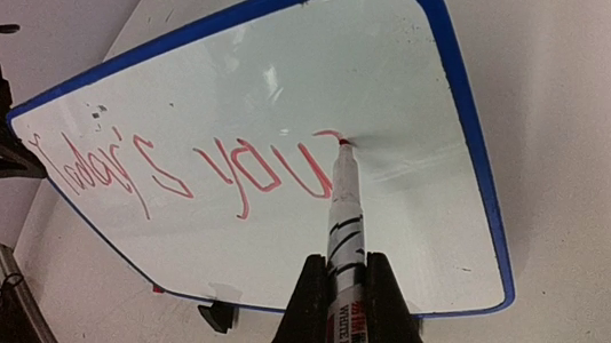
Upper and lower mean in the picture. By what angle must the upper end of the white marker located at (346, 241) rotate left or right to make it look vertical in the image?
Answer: Turn it right by 1 degree.
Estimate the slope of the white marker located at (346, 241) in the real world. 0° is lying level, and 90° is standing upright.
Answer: 33 degrees.
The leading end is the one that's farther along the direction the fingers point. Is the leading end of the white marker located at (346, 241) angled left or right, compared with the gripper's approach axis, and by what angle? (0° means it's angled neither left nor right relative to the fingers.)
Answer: Left by 1 degree.
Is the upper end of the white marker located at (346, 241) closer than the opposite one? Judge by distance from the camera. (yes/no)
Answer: No.
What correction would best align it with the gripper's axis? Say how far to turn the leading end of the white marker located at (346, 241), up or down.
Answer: Turn it up by 9 degrees.
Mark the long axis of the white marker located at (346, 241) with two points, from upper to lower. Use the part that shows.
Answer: (345, 140) and (347, 342)
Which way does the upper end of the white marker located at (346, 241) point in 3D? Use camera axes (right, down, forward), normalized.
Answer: (0.09, -0.54, 0.84)
